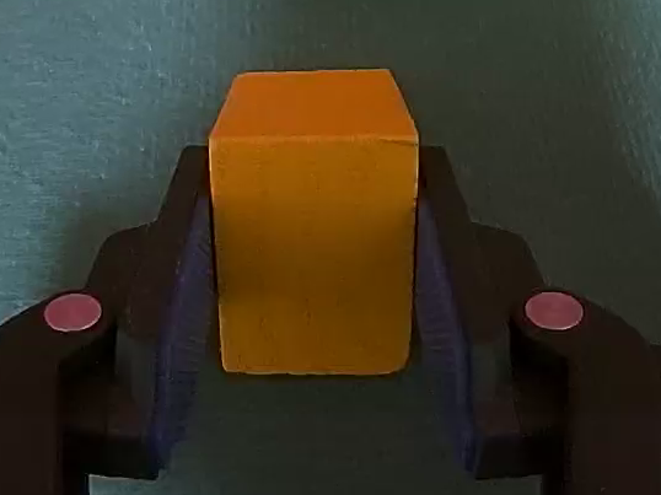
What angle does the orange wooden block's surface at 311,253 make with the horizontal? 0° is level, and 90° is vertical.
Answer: 46 degrees
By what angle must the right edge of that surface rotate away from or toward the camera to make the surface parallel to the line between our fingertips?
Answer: turn it 5 degrees away from the camera
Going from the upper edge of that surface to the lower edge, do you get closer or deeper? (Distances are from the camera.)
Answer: deeper
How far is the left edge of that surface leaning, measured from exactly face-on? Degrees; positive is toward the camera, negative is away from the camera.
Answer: -5
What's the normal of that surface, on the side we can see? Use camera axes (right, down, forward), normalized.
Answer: [-0.06, 0.43, -0.90]
